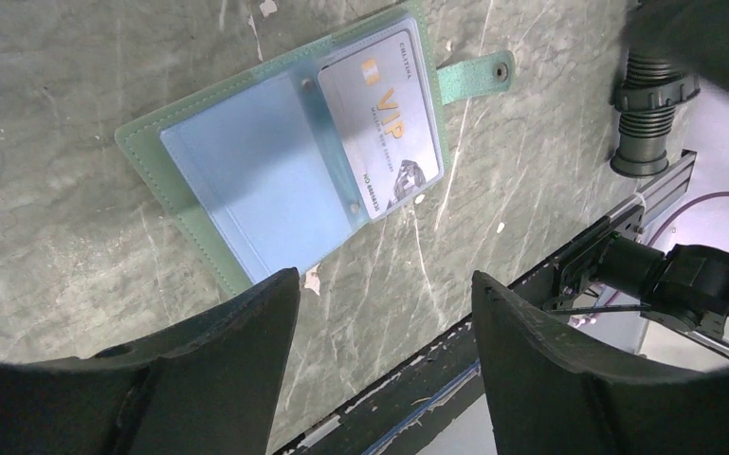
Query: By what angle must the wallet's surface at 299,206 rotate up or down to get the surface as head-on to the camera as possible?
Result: turn it up by 21°
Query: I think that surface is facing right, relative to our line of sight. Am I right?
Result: yes
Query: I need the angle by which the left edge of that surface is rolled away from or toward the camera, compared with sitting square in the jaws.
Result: toward by 39°
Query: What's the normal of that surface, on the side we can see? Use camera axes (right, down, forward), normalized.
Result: (0.56, 0.36, -0.75)
